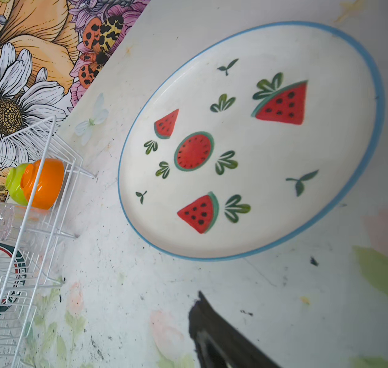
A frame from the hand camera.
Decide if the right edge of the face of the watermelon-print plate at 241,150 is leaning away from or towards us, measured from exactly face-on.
towards

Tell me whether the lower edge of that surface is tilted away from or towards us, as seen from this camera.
towards

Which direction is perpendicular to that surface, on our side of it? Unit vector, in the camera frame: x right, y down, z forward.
x=-0.48, y=-0.33, z=-0.82

